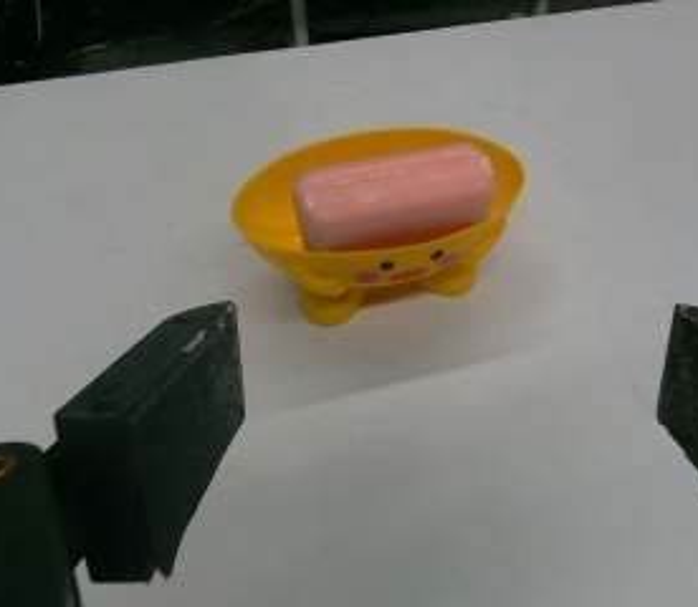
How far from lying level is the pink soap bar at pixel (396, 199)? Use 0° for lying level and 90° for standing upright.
2 degrees

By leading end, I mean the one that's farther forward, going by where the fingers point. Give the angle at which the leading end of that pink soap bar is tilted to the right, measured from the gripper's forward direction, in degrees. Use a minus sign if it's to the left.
75

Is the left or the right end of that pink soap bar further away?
Right

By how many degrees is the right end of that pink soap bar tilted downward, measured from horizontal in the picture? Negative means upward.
-12

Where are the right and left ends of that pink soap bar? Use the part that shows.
(496, 178) and (298, 220)

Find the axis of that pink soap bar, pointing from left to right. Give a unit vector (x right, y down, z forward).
[0.97, -0.24, 0.10]

